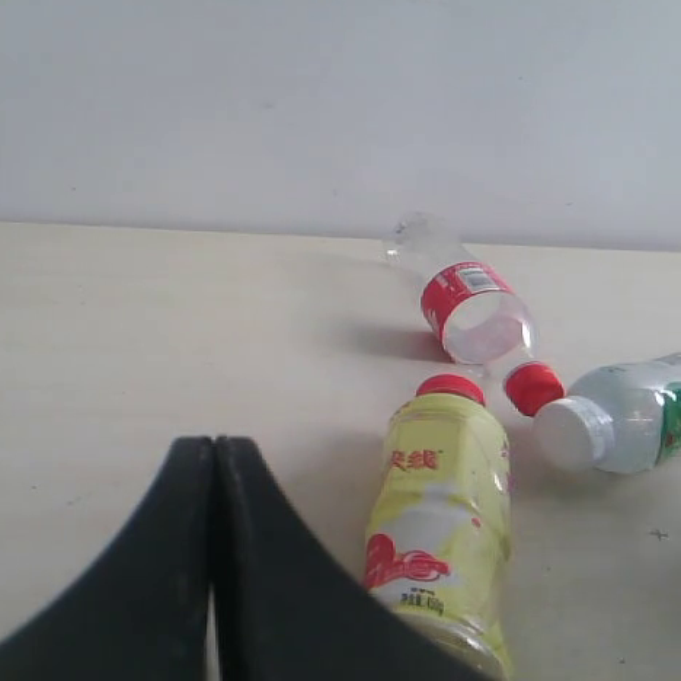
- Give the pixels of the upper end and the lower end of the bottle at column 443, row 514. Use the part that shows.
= column 450, row 374 and column 435, row 668
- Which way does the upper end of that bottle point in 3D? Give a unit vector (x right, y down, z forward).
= x=0.16, y=-0.50, z=0.85
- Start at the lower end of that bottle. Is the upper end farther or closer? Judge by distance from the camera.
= farther
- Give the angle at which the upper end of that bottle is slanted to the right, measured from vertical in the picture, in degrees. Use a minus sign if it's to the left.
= 3
